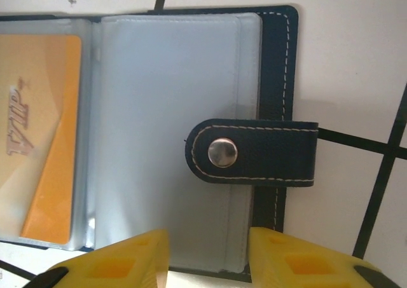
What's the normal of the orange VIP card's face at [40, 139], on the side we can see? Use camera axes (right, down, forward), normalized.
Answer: (-0.22, 0.00, -0.97)
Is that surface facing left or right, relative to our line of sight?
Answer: left
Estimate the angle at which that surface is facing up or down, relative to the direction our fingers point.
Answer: up by 26°
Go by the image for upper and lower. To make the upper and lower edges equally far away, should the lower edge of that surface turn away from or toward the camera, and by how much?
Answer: turn it away from the camera by 1°
